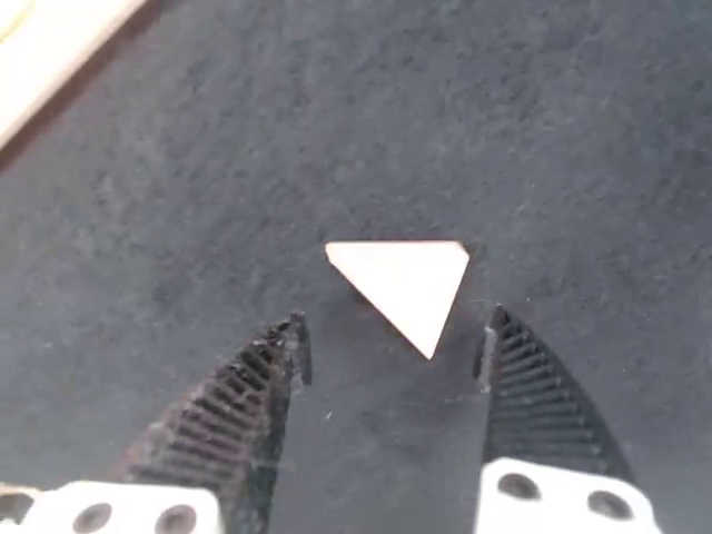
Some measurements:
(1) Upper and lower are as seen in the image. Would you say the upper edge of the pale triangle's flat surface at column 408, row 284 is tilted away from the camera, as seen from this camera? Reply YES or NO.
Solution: NO
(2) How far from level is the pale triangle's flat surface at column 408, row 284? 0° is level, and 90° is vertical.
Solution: 0°
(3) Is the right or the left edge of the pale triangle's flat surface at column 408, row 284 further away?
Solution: right
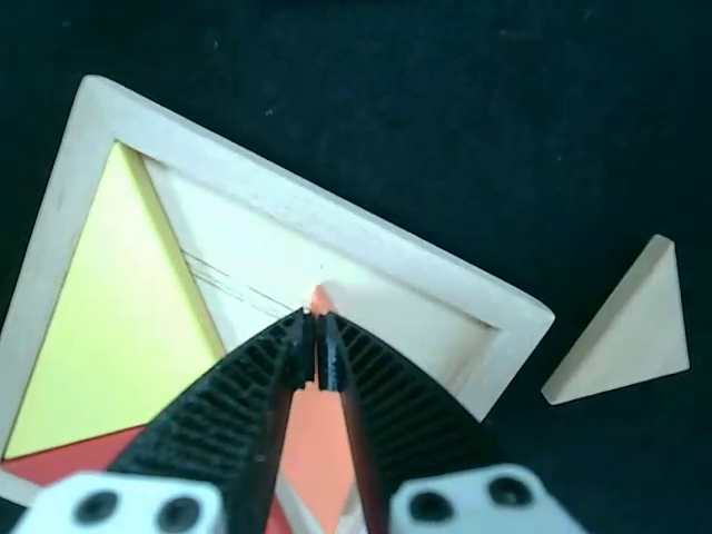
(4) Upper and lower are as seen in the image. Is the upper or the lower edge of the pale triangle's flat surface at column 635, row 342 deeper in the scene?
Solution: lower
